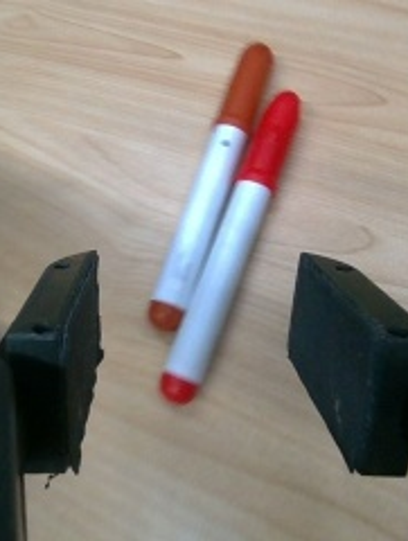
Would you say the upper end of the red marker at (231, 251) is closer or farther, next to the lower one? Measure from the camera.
Farther.
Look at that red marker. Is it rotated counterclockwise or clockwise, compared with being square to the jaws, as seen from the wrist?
CW.
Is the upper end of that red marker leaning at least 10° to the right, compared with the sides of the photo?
Yep.
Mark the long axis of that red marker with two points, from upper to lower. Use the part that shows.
(291, 92) and (174, 402)
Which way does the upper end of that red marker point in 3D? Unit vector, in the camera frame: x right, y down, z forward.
[0.35, -0.90, 0.25]
